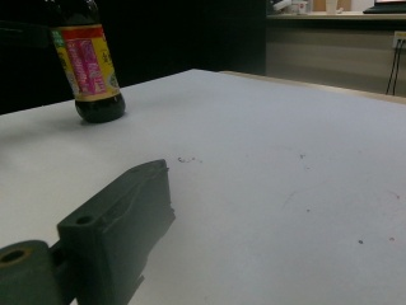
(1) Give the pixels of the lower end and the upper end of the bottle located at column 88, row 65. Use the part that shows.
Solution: column 108, row 121 and column 64, row 0
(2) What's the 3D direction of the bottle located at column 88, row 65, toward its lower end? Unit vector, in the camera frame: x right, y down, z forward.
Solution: x=0.16, y=0.86, z=0.48
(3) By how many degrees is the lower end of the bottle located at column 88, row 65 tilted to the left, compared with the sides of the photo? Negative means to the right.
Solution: -20
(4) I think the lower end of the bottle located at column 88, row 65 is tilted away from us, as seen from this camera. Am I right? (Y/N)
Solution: Y
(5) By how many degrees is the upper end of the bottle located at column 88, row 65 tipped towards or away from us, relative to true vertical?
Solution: towards by 2°
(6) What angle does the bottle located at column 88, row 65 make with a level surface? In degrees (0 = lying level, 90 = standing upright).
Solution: 88°
